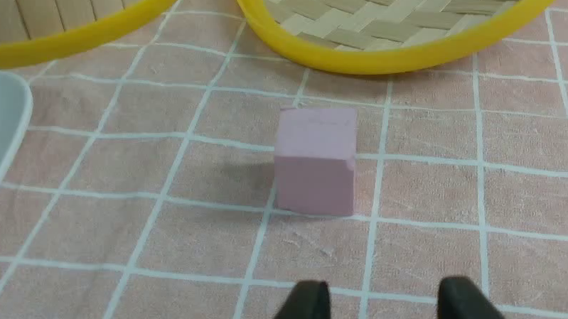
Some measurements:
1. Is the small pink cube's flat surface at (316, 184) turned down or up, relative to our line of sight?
down
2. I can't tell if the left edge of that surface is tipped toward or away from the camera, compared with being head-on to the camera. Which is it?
away
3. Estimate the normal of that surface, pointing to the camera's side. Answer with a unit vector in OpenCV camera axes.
[-0.16, 0.67, -0.72]
